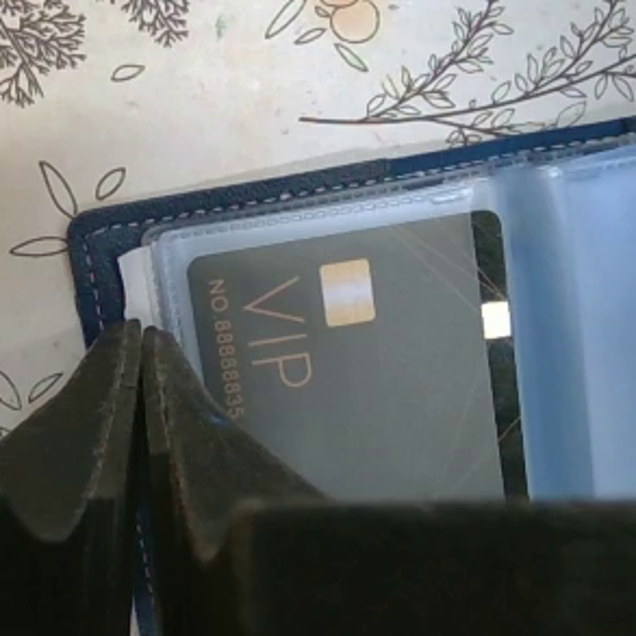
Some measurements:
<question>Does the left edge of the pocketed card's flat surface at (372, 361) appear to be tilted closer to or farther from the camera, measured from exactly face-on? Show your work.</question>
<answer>Normal (right, down, forward): [0.21, 0.20, -0.96]
Result: closer</answer>
